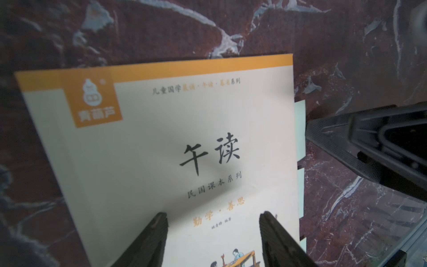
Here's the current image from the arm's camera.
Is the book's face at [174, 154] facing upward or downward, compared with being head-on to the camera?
Down.
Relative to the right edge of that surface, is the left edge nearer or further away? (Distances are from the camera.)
Nearer.
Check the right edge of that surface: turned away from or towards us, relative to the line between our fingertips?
Away.
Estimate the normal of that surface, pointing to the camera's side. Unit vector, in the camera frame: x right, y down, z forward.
x=0.39, y=0.14, z=-0.91
